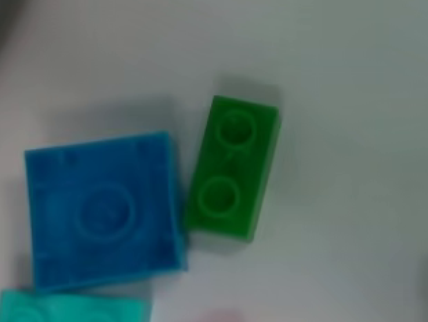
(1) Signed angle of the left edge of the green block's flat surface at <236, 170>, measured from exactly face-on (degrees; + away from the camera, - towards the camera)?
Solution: 9
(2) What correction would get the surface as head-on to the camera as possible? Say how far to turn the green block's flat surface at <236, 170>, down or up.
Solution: Turn it down by 13 degrees
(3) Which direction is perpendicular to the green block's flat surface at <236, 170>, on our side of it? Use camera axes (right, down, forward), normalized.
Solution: x=-0.18, y=-0.23, z=-0.96
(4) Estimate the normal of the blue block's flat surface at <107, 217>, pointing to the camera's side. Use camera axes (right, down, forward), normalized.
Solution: x=-0.19, y=-0.18, z=-0.97
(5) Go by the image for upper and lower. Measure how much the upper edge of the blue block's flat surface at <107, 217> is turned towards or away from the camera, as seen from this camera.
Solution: Away by 7 degrees
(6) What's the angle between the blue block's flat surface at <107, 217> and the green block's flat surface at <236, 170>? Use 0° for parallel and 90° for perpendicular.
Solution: 3 degrees
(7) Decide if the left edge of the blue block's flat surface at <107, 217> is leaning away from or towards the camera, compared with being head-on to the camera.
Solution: Away
